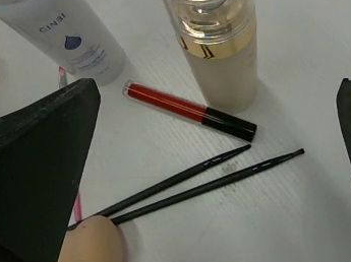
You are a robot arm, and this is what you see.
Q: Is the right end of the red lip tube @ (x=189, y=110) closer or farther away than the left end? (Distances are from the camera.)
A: closer
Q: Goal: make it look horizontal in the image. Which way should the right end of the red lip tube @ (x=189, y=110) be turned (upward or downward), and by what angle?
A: turn it 19° up
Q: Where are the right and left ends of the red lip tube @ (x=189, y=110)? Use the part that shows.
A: (x=255, y=133) and (x=124, y=88)
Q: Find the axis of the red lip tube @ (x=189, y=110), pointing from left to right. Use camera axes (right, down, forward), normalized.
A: x=0.90, y=0.33, z=-0.29
